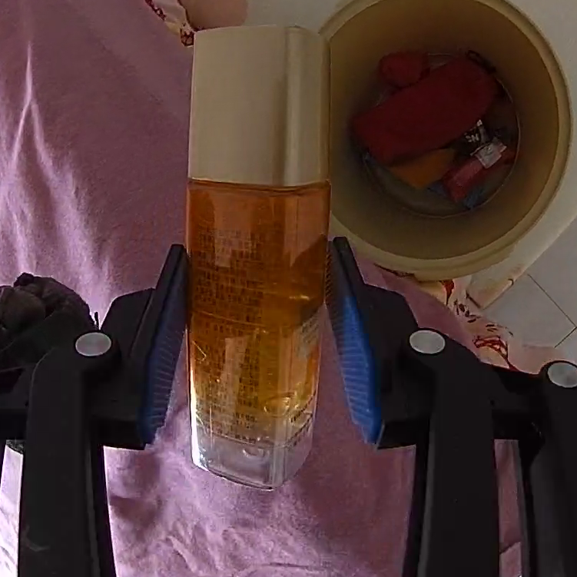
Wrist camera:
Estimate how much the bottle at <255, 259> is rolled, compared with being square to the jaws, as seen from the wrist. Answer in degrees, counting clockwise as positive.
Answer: 2
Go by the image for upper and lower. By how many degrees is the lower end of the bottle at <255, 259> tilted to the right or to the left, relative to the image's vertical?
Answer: Left by 2 degrees
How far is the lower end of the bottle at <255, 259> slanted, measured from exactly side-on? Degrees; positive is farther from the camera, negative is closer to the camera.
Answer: 21
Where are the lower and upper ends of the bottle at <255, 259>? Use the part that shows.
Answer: <247, 488> and <263, 26>
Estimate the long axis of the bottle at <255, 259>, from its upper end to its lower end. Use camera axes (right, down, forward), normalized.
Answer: (-0.05, 0.94, 0.34)
